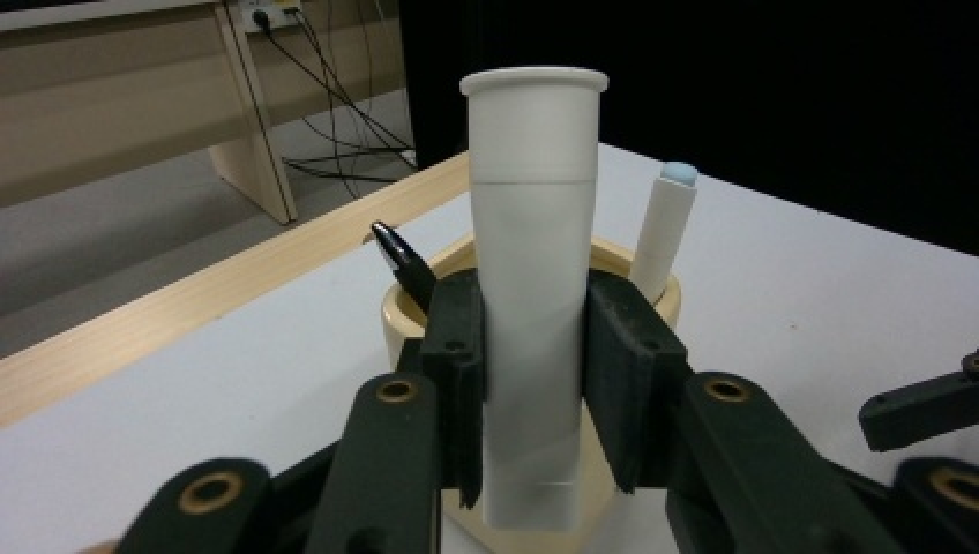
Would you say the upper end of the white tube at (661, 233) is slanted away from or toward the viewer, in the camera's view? Toward the viewer.
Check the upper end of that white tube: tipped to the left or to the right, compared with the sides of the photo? To the right.
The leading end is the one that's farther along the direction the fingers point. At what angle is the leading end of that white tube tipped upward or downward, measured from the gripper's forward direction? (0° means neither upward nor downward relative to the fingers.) 70 degrees downward.
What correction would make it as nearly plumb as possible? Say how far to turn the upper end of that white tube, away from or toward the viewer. 0 degrees.
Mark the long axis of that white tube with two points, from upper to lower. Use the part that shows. (680, 162) and (643, 301)
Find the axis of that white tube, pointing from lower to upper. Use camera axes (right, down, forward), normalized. x=0.02, y=-0.79, z=-0.61
